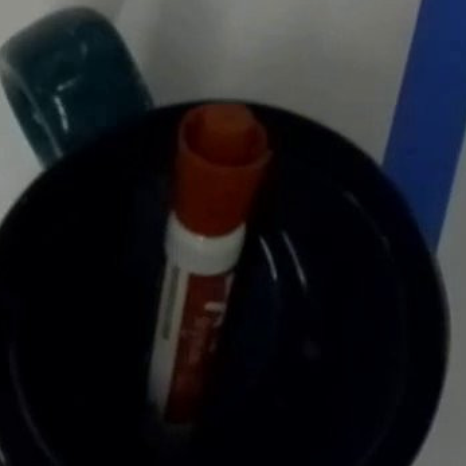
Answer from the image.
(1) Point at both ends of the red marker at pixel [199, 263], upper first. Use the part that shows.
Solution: [231, 103] and [168, 423]
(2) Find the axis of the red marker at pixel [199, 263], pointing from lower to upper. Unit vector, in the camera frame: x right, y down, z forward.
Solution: [0.16, -0.71, -0.68]
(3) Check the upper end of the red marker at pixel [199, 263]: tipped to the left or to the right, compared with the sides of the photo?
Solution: To the right
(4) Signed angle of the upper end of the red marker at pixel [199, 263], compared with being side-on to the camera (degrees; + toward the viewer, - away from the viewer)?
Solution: 47
